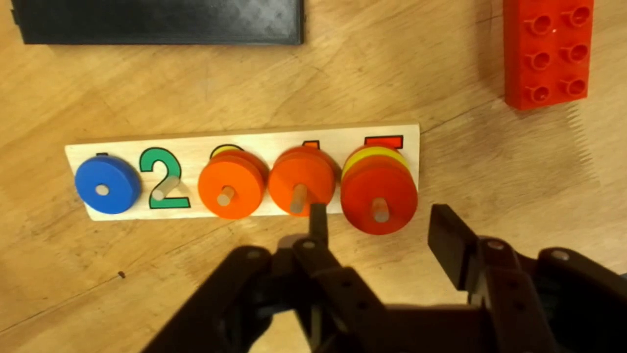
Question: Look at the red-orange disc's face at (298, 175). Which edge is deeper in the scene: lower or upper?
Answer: the lower edge

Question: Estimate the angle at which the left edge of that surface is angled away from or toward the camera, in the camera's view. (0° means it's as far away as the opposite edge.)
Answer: 7° away from the camera

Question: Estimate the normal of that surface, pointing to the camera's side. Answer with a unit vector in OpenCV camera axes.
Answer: [-0.07, 0.38, -0.92]

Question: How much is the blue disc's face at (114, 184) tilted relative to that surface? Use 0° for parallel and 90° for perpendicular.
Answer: 1°

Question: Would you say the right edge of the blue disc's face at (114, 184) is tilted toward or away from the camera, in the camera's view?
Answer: toward the camera

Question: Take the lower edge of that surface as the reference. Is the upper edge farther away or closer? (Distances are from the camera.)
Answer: closer

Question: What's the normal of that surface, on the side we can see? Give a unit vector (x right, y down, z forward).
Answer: [-0.08, 0.36, -0.93]

